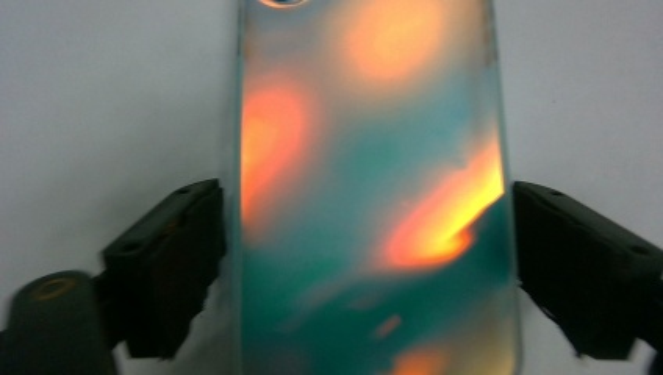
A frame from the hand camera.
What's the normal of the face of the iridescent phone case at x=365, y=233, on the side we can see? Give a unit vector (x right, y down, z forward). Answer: x=0.02, y=-0.10, z=-0.99
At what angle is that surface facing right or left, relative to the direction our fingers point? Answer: 1 degree right
